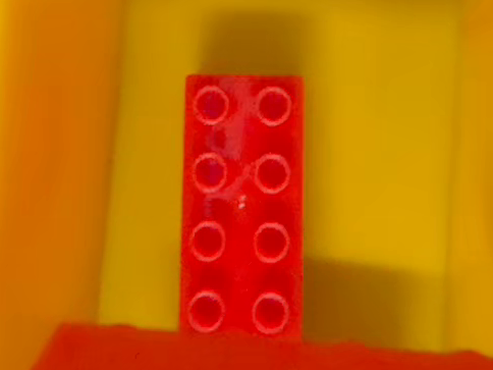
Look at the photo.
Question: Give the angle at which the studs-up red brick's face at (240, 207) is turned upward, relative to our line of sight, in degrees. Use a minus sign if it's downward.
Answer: -4

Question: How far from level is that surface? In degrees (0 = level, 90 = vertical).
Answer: 5°

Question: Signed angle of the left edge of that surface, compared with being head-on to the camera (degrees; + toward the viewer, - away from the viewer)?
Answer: -1

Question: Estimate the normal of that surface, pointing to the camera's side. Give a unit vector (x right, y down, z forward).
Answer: [-0.01, 0.05, -1.00]

